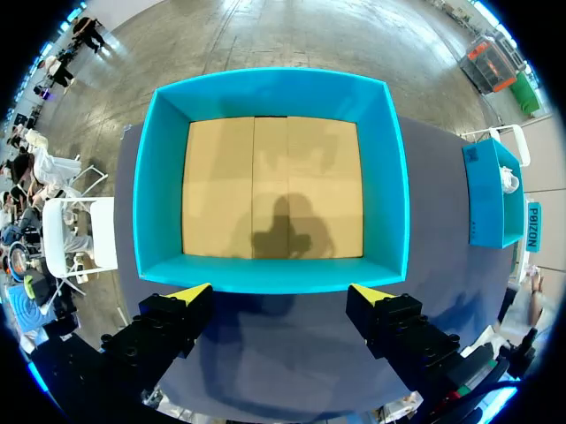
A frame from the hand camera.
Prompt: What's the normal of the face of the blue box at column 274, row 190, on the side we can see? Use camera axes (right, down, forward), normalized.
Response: (0.02, -0.01, -1.00)

